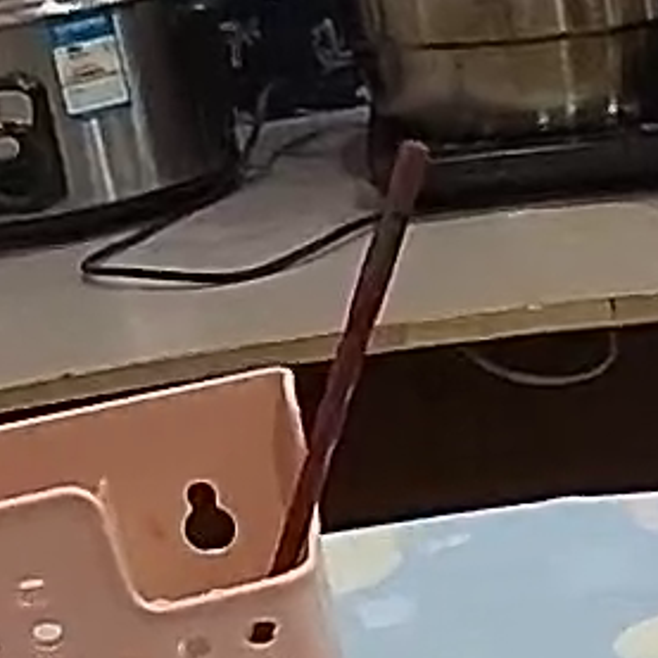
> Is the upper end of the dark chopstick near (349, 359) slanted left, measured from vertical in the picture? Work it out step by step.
Ends: upper (417, 141); lower (280, 578)
Result: Nope
